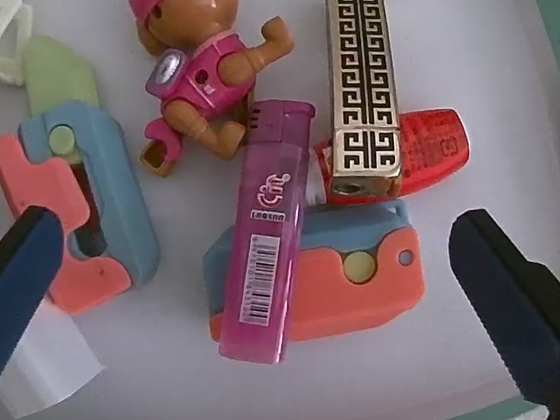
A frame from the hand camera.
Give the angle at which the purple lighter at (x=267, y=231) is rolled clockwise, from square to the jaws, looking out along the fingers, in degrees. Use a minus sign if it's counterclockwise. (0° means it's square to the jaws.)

8

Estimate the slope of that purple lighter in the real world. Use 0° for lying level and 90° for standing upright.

0 degrees.

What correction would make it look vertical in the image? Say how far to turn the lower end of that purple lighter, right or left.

Turn it 7 degrees right.

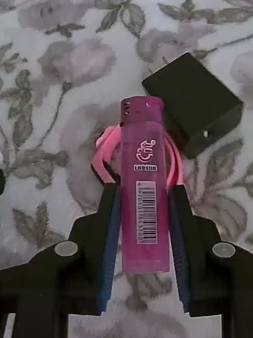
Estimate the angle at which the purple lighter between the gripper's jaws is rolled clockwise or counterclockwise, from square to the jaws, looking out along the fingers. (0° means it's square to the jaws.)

2 degrees counterclockwise.

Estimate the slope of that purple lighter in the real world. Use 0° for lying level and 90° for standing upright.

5 degrees.

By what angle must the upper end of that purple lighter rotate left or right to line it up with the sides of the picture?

Turn it 1 degree right.

